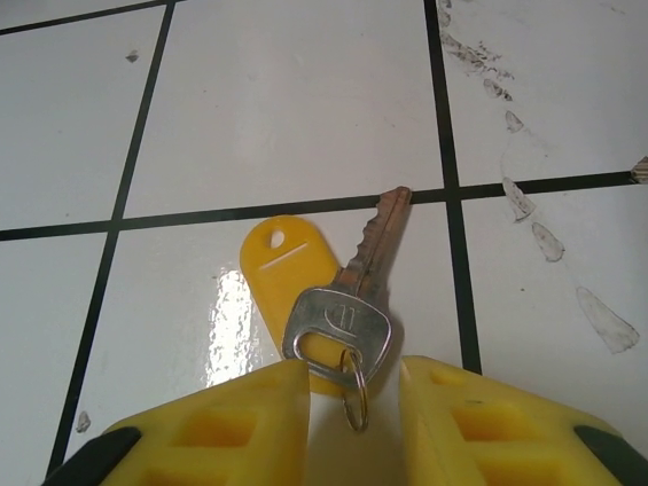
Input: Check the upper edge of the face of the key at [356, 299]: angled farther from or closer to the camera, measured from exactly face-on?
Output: farther from the camera
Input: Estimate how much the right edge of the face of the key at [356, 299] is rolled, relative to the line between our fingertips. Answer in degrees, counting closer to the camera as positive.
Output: 6
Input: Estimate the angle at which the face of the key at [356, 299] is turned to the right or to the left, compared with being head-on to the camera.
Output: 7 deg to the left
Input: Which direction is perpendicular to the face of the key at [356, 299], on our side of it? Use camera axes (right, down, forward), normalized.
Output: [-0.18, -0.41, -0.89]
